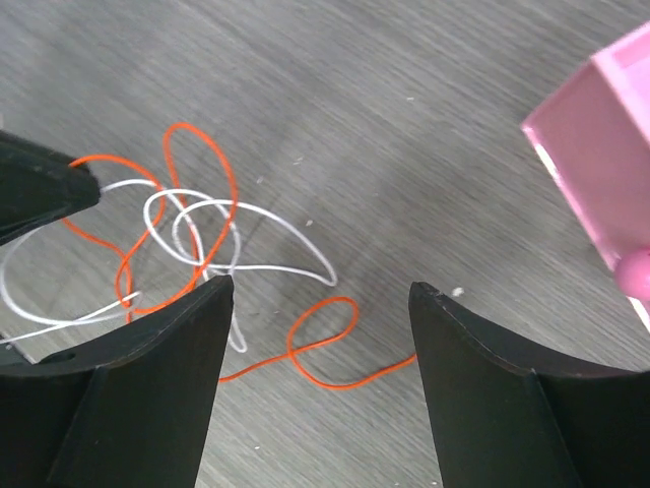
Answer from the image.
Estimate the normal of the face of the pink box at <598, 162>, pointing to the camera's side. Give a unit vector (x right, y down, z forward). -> x=-0.83, y=0.51, z=0.22
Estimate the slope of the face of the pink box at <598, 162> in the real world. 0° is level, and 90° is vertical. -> 88 degrees
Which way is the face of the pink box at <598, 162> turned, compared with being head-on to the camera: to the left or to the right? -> left
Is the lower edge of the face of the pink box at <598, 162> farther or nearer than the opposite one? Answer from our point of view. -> farther
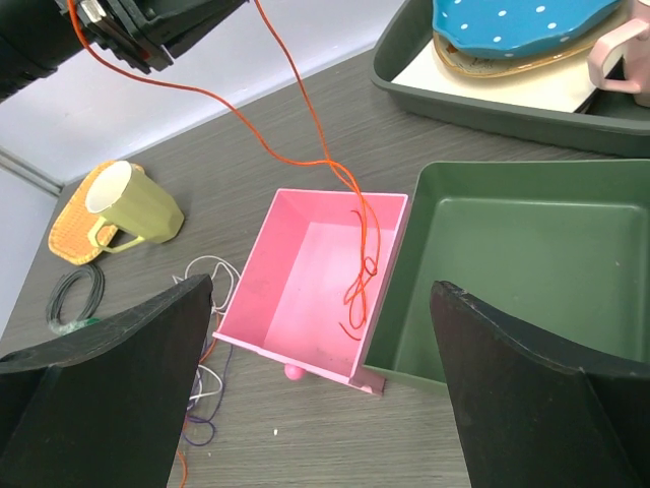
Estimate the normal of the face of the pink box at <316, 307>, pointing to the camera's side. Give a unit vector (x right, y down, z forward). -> x=-0.44, y=-0.44, z=-0.78
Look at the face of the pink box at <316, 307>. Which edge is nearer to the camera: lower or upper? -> lower
